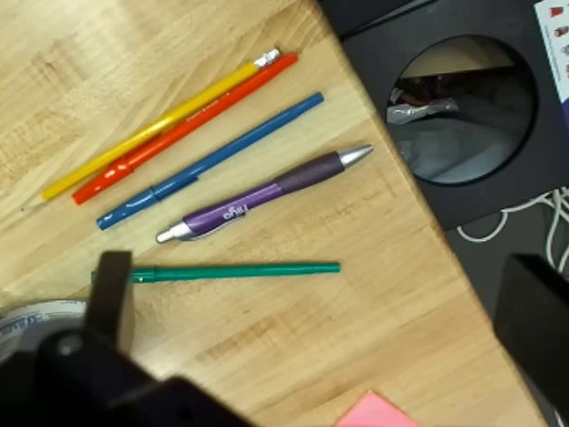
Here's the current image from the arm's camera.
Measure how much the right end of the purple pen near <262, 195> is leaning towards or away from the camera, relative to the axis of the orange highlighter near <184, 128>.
0°
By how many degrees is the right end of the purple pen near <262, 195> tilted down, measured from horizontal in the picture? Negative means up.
-25
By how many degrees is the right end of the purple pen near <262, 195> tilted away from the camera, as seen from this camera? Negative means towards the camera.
-2
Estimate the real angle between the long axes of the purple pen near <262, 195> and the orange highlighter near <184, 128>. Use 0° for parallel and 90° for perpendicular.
7°
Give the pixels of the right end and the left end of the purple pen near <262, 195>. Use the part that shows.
<371, 145> and <157, 242>
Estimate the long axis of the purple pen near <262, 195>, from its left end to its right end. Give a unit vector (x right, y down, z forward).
x=0.91, y=-0.41, z=-0.02
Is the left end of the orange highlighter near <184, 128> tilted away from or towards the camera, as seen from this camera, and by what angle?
away by 5°
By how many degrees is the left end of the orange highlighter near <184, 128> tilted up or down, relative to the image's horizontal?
down by 33°
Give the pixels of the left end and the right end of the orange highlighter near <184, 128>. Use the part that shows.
<73, 199> and <297, 55>
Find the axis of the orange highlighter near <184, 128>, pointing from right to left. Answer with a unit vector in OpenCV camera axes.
x=-0.85, y=0.52, z=0.03
